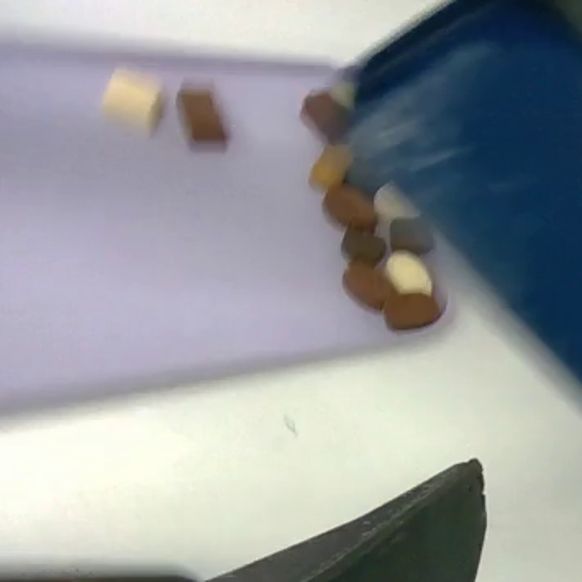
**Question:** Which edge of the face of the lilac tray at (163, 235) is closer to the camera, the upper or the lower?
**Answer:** Lower

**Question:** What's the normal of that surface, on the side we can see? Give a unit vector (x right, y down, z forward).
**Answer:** (0.14, -0.45, -0.88)

